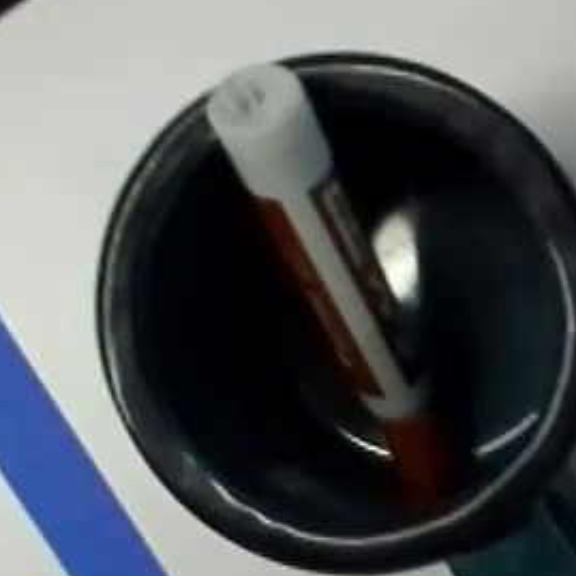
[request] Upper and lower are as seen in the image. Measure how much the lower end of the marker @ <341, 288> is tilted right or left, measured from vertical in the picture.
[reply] 25° right
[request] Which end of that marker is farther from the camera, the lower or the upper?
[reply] lower
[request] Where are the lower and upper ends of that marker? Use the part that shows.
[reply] <434, 490> and <240, 70>
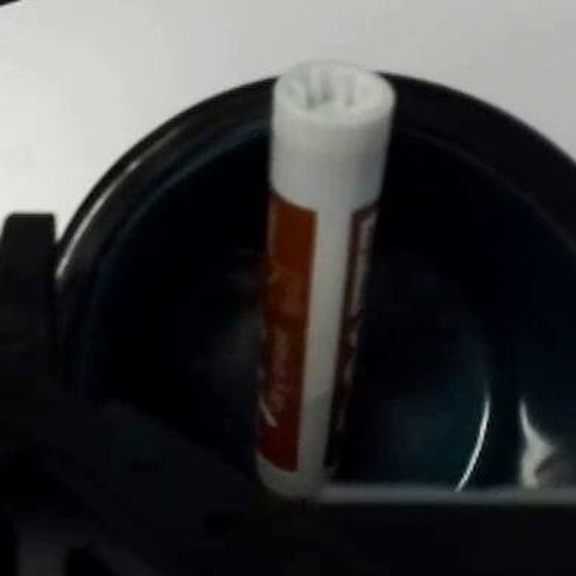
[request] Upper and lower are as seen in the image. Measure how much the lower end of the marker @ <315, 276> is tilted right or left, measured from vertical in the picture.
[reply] 7° left
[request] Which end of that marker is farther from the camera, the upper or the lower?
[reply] lower
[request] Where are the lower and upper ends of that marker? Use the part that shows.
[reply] <288, 496> and <341, 65>
